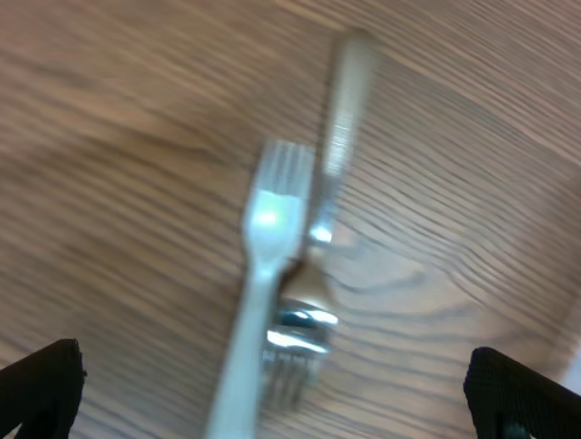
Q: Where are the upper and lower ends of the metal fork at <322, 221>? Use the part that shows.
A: <359, 29> and <285, 409>
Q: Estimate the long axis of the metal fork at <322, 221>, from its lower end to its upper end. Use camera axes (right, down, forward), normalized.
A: [0.20, -0.98, 0.08]
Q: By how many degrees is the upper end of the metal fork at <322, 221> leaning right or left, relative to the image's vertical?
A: 11° right
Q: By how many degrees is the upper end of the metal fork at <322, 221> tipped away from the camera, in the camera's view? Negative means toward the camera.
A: 6
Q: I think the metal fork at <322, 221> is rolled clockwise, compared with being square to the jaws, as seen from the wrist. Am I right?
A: yes
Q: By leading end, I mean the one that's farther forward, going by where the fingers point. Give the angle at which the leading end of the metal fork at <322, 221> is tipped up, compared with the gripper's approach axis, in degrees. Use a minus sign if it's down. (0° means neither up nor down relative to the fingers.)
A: 60
